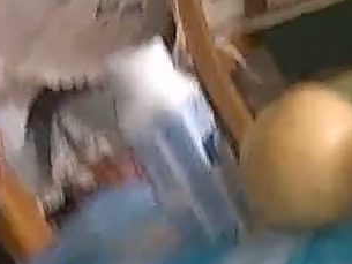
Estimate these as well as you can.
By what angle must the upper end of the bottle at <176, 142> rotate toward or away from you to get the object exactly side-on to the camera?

turn it 9 degrees away from me

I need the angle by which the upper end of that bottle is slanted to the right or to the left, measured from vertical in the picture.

27 degrees left

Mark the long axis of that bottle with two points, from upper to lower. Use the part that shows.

<128, 46> and <224, 238>

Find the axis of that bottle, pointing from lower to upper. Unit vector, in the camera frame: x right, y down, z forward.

x=-0.44, y=-0.89, z=-0.13

